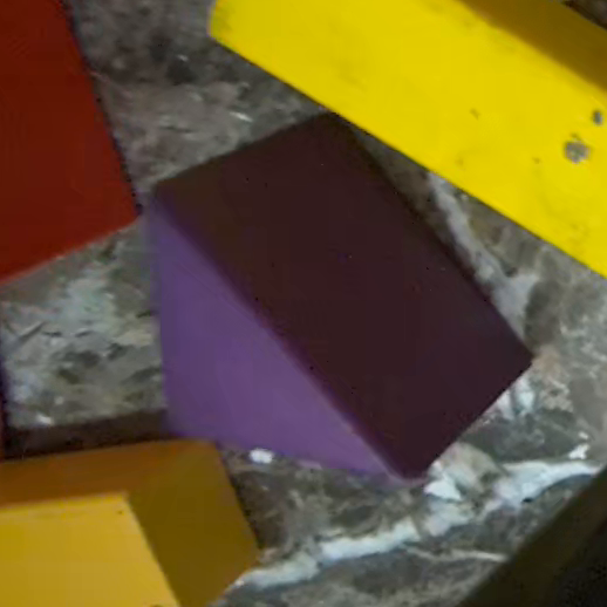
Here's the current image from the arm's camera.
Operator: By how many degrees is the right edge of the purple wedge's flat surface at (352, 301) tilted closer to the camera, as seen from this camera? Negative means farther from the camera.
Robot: -22
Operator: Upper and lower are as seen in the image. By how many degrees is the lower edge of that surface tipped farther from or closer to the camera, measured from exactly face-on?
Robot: 19° closer to the camera
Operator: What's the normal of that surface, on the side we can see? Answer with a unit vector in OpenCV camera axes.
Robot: (0.33, -0.30, -0.89)
